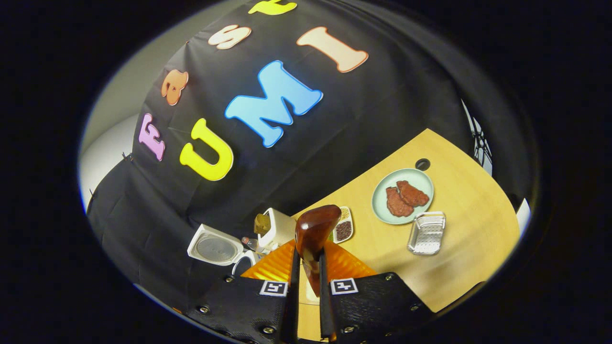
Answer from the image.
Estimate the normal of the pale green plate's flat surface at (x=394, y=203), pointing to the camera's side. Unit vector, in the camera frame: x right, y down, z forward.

x=-0.70, y=-0.59, z=-0.40

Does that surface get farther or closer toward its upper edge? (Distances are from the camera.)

Farther

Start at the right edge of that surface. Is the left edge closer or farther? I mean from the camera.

Farther

